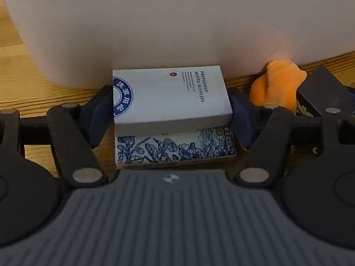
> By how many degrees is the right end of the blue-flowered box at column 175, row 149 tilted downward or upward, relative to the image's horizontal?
up by 6°
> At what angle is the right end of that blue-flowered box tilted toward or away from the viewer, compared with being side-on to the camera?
away by 6°
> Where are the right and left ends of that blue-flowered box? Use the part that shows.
column 234, row 140 and column 114, row 154
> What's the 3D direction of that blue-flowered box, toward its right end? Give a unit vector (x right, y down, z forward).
x=0.99, y=-0.11, z=0.12
